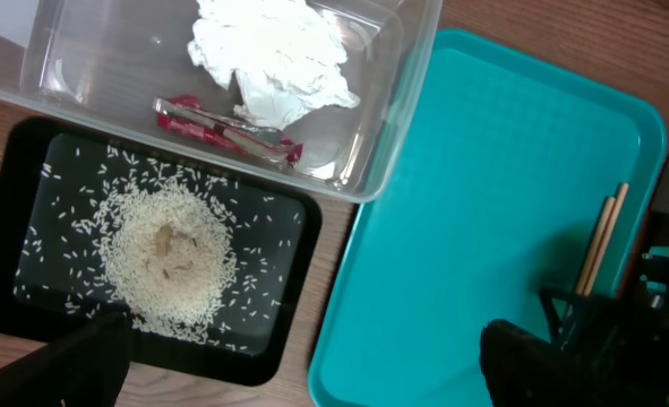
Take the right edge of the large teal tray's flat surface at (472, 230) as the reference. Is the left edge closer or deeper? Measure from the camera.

Closer

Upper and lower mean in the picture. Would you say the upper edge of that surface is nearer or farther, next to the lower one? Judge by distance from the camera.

Nearer

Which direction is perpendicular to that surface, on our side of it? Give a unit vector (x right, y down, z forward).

x=0.19, y=0.08, z=-0.98

